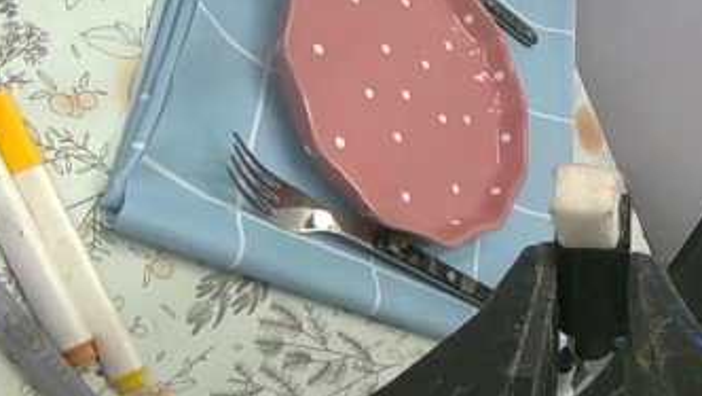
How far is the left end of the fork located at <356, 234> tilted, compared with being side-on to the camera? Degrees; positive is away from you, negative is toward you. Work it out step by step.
Ends: left <214, 170>; right <489, 294>
Axis, right to left (right, down, forward): x=-0.77, y=-0.39, z=-0.50
Result: -33
